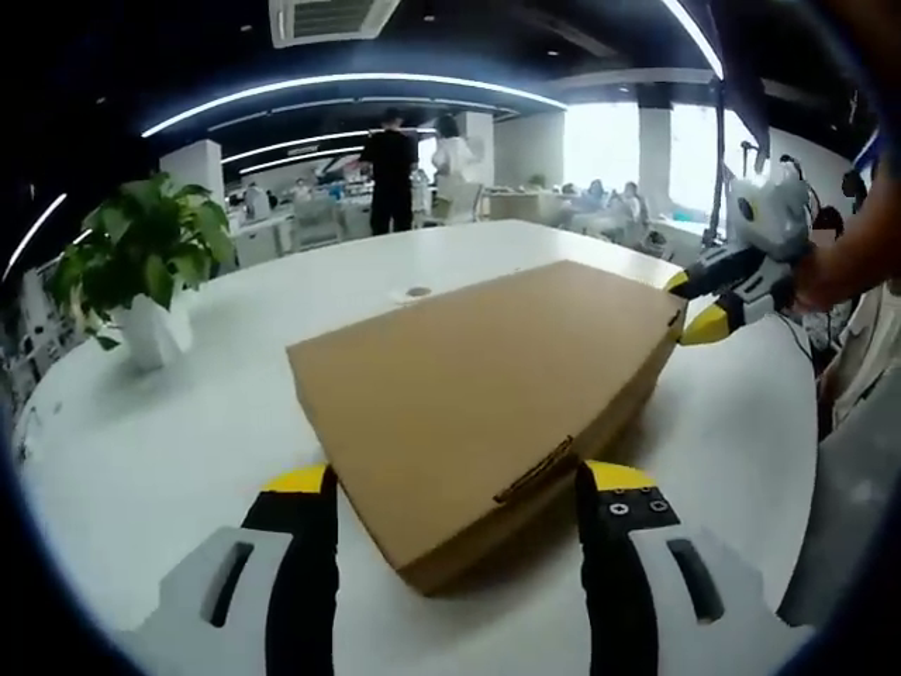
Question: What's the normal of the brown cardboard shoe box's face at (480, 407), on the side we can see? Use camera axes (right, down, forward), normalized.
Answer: x=-0.03, y=-0.85, z=-0.52

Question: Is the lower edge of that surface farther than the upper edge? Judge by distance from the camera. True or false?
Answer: False.

